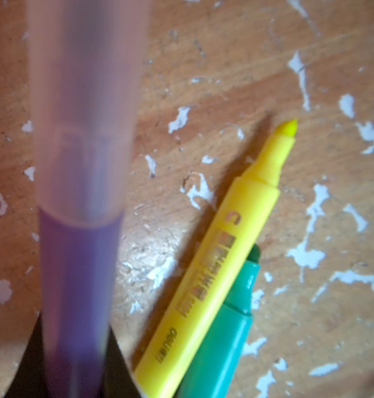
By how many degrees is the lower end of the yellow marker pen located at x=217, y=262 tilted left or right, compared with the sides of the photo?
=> 28° left
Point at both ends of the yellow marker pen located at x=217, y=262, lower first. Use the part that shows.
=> x=146, y=396 and x=292, y=119
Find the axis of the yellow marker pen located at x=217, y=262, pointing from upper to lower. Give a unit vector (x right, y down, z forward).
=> (-0.43, 0.90, -0.09)
